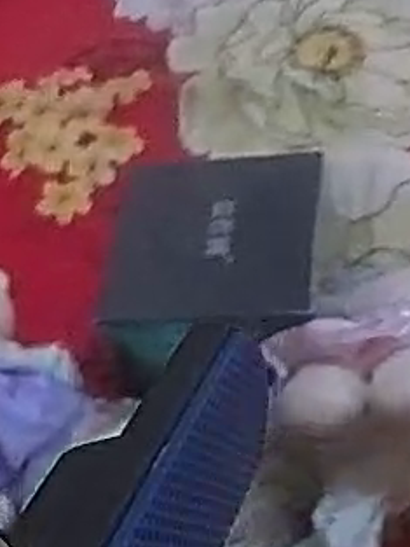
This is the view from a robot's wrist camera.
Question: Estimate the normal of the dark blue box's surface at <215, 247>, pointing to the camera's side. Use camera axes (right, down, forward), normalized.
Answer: [-0.24, -0.65, -0.72]

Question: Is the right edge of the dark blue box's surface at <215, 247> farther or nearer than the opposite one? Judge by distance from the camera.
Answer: Nearer

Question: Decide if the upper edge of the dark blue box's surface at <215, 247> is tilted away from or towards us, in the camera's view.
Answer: Away

